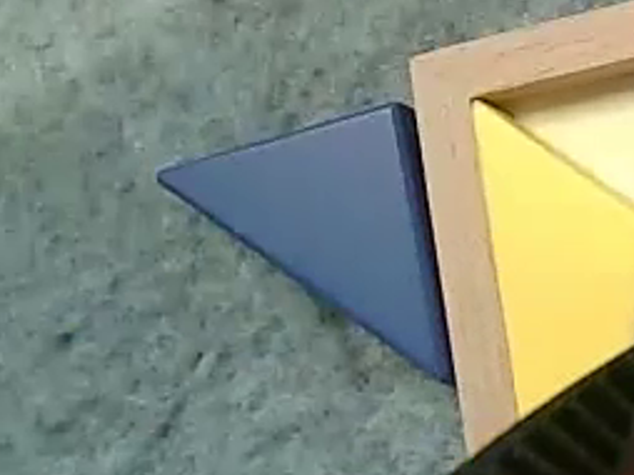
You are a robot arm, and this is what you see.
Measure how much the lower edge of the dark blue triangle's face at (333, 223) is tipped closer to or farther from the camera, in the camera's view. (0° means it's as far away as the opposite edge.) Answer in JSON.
{"direction": "closer", "degrees": 6}

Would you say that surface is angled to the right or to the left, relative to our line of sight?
left

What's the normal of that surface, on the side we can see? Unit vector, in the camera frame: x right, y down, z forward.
(-0.54, -0.08, -0.84)

